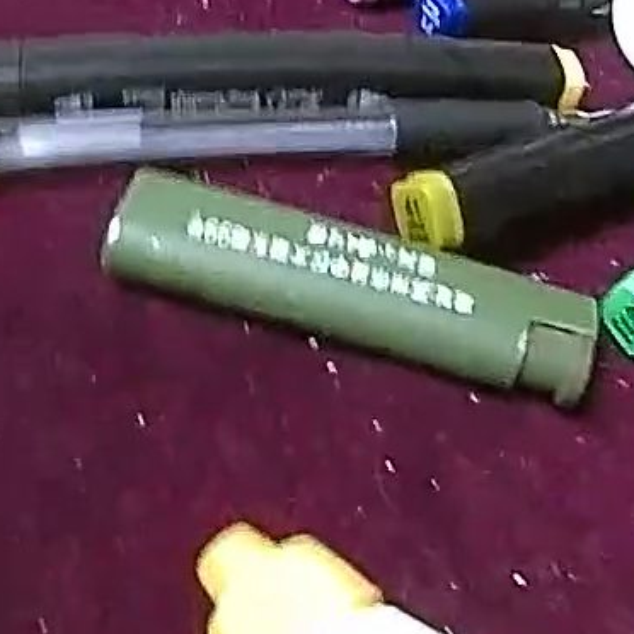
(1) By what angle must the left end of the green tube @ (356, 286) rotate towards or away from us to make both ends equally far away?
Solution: Turn it towards us by 1°.
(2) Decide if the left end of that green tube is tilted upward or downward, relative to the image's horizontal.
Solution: Up.
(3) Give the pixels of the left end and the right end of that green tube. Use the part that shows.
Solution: (112, 212) and (598, 366)
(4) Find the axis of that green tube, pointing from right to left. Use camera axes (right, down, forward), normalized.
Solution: (-0.95, -0.30, 0.04)
